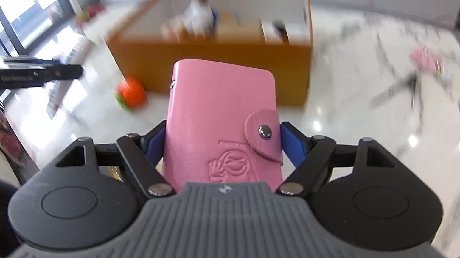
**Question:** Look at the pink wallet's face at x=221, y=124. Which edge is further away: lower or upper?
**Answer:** Upper

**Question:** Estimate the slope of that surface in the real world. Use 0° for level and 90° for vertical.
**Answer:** 23°

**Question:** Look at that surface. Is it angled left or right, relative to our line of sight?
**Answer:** Right

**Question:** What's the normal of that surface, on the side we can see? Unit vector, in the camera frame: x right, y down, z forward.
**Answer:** (0.17, -0.32, -0.93)

